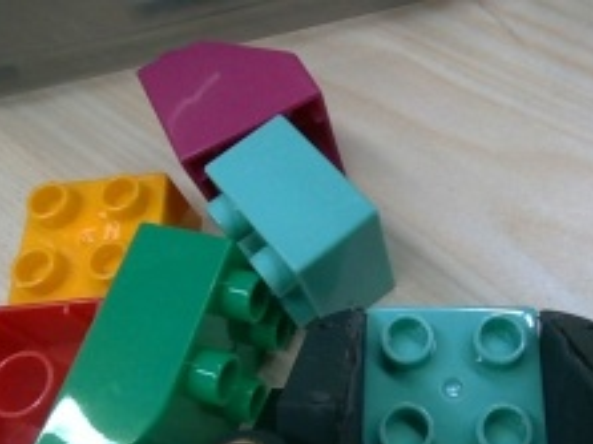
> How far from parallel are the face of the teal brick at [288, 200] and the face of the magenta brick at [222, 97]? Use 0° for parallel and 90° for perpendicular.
0°.
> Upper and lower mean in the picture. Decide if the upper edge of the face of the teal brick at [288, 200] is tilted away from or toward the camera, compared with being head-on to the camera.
Away.
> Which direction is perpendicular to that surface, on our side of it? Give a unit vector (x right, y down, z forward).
[-0.24, -0.53, -0.82]
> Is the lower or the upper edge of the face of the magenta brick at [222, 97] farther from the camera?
Upper.
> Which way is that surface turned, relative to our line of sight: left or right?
Left.
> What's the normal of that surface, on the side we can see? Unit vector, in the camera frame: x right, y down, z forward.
[-0.24, -0.52, -0.82]
